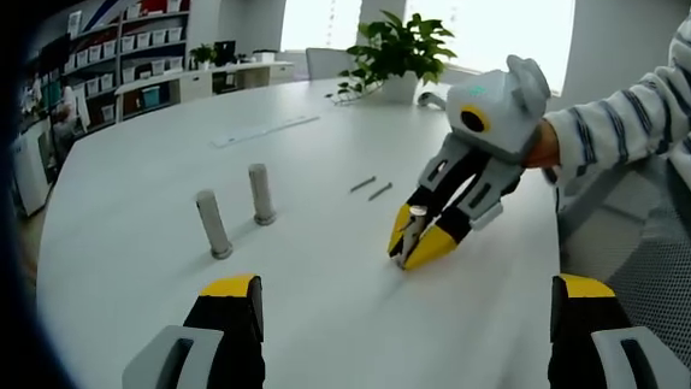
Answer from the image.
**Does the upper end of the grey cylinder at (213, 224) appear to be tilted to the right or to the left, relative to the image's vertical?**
Left.

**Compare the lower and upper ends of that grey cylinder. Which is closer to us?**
The upper end.

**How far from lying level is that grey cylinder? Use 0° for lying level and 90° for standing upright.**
88°.

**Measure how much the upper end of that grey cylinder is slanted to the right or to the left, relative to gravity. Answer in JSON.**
{"direction": "none", "degrees": 0}

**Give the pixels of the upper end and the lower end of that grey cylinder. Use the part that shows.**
(203, 190) and (224, 258)

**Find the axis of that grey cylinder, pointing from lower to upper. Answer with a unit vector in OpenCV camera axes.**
(0.02, -0.86, -0.51)

